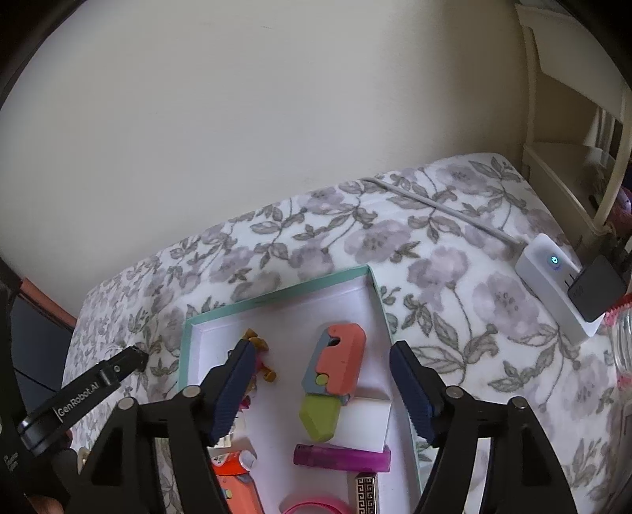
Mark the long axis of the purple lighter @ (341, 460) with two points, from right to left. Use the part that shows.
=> (390, 463) and (293, 452)
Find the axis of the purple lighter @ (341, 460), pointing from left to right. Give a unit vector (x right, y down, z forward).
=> (0.92, -0.14, -0.36)
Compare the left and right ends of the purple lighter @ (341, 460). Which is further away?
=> The left end.
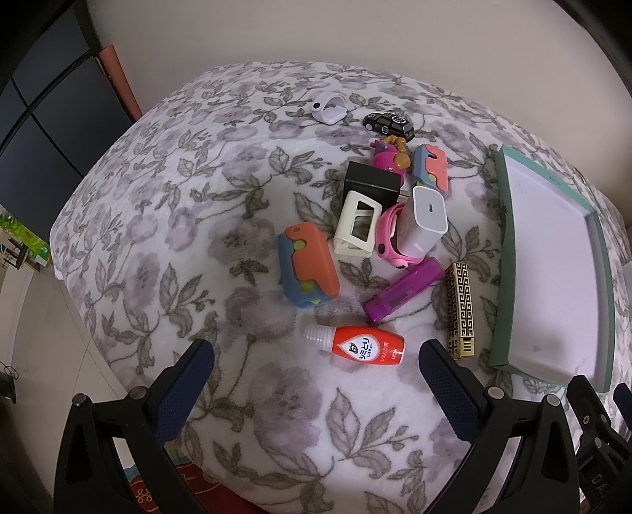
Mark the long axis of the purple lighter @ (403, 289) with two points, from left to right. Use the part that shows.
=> (367, 315) and (439, 262)
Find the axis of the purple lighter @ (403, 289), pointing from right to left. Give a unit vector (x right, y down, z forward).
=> (-0.85, 0.51, -0.17)
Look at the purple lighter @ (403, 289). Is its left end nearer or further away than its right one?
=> Nearer.
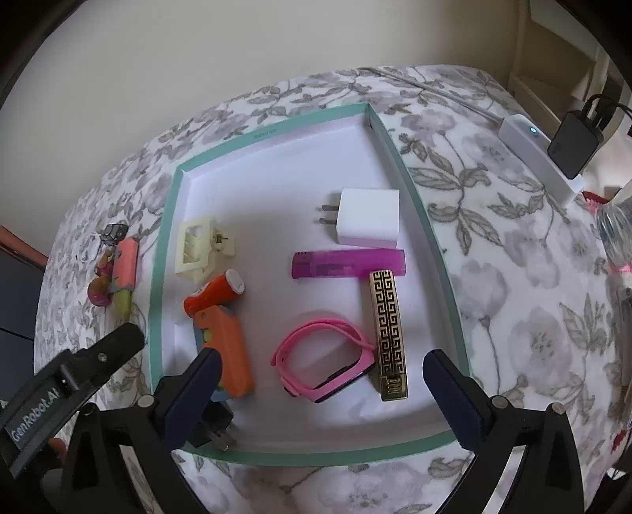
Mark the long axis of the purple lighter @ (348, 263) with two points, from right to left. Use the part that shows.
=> (405, 258) and (290, 268)
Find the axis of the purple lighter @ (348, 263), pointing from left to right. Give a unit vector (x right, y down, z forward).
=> (0.96, -0.10, -0.25)
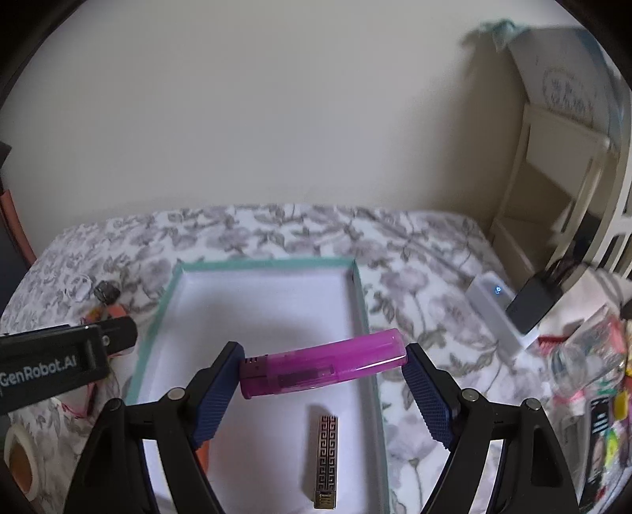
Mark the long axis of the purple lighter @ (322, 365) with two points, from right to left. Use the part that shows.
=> (404, 344) and (239, 380)
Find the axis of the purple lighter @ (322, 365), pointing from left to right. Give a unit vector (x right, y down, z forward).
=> (0.98, -0.19, 0.09)
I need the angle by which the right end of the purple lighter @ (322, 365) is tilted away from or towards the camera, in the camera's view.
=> 2° away from the camera.
